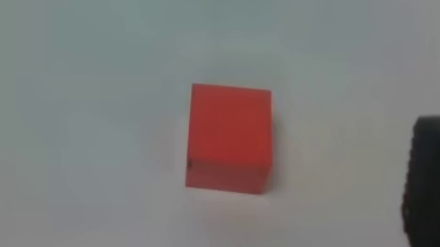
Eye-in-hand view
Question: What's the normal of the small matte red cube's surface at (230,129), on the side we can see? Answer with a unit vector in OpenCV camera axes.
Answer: (0.08, -0.39, -0.92)

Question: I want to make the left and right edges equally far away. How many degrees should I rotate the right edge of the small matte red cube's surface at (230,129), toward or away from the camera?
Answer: Turn it toward the camera by 6°

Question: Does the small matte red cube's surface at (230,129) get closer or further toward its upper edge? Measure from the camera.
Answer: Further

